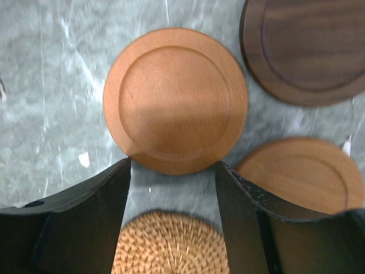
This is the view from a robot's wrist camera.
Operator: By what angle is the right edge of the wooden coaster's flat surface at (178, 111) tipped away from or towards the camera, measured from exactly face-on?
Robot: 3° towards
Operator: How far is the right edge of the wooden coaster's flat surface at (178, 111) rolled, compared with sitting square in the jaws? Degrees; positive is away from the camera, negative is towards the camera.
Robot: -2
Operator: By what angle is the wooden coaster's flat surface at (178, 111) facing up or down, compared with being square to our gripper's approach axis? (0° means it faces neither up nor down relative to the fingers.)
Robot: 38° up
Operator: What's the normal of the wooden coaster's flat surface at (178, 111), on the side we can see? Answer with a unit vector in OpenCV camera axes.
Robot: x=-0.03, y=0.21, z=-0.98
